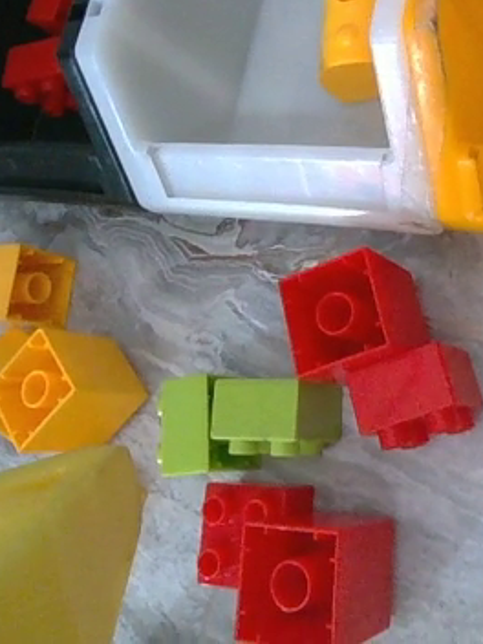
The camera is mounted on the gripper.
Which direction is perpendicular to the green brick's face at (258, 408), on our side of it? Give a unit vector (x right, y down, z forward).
[-0.56, -0.16, -0.81]
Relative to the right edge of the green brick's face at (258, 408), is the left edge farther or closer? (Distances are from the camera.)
Farther.
